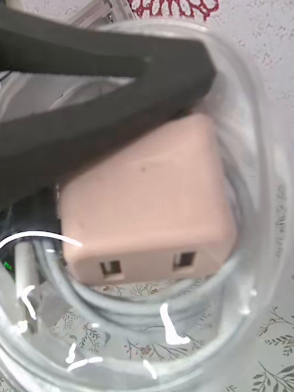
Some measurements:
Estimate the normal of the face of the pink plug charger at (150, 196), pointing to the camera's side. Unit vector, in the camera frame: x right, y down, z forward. x=0.05, y=-0.36, z=-0.93
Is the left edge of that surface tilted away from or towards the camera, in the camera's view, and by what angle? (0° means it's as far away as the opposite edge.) 4° towards
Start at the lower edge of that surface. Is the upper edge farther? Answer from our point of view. yes
